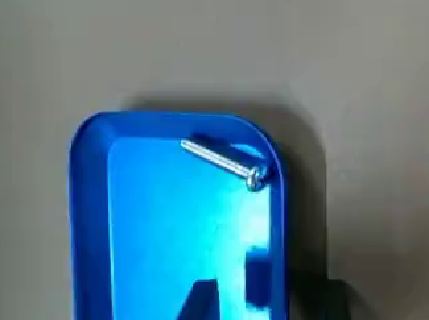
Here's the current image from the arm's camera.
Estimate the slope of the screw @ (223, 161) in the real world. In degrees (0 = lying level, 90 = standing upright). 0°
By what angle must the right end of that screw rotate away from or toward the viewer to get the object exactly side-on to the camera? turn it away from the viewer by 28°
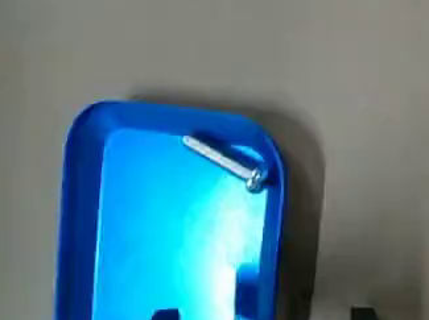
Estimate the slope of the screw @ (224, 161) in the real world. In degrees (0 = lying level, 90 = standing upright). 2°
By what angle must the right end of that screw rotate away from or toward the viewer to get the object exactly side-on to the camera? turn it away from the viewer by 24°
